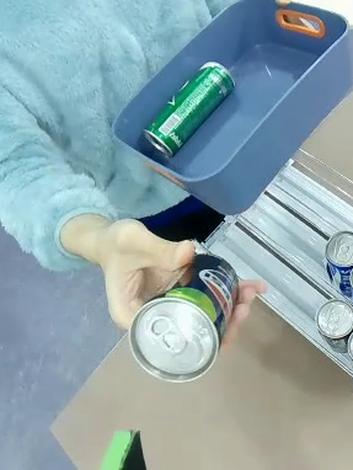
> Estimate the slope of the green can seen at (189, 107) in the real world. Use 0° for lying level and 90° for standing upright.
1°
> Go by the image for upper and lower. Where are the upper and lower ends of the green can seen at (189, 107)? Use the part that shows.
(227, 69) and (153, 146)
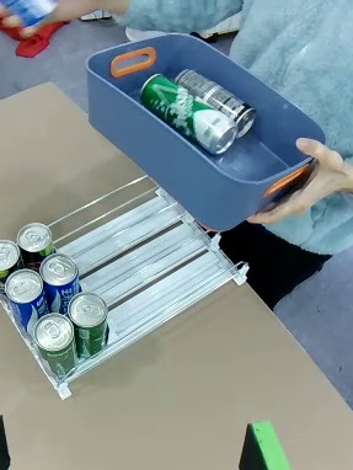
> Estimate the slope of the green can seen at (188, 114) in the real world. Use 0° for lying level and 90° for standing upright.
0°
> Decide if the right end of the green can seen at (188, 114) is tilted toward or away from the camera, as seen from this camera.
toward the camera
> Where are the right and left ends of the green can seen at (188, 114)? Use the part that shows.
(232, 144) and (144, 85)
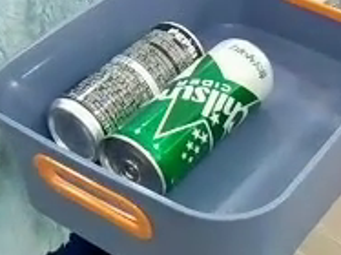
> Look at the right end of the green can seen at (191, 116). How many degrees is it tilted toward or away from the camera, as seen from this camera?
away from the camera by 36°
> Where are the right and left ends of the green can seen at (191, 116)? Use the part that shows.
(261, 51) and (122, 182)
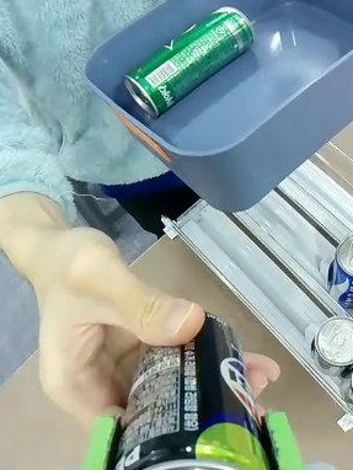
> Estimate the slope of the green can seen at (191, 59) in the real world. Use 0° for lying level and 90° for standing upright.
0°
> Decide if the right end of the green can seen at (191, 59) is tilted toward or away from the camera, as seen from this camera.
away from the camera
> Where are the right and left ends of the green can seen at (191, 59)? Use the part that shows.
(248, 19) and (137, 102)
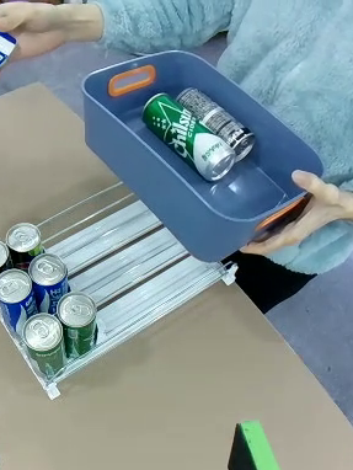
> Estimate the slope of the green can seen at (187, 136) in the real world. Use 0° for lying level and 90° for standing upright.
0°
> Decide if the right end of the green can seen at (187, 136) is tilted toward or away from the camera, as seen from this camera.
toward the camera
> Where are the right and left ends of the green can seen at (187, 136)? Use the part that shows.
(226, 173) and (148, 101)
